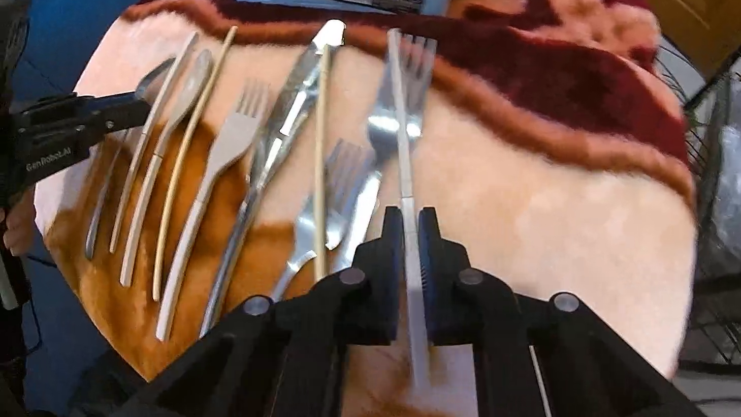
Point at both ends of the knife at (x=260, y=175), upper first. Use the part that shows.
(x=338, y=19) and (x=207, y=339)

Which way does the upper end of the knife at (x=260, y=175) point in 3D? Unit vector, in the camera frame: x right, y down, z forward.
(0.29, -0.94, 0.20)

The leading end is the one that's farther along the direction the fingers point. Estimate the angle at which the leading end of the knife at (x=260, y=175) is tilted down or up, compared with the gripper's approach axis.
49 degrees up

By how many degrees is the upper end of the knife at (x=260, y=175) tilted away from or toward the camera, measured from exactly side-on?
13 degrees away

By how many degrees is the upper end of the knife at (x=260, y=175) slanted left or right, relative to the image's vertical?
22 degrees right

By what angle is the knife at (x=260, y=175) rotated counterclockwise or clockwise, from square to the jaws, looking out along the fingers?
19 degrees clockwise

